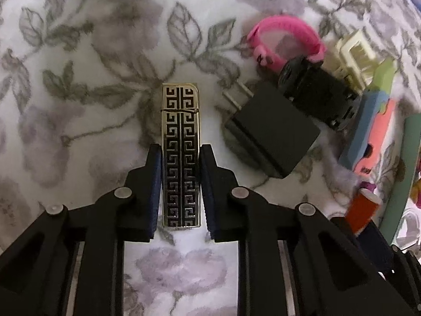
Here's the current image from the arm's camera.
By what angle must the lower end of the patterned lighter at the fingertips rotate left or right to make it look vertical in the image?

turn it left by 2°

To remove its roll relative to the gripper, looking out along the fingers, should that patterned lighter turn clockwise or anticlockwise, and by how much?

turn it clockwise by 2°

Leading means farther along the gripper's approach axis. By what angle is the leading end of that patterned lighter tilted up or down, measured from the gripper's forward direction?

up by 58°

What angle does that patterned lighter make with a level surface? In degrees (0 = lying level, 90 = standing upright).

2°

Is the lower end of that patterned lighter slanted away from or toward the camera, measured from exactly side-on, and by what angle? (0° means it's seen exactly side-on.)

toward by 1°

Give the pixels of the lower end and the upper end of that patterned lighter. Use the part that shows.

column 183, row 227 and column 178, row 83

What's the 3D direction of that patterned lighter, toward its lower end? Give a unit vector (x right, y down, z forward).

x=0.05, y=1.00, z=0.01

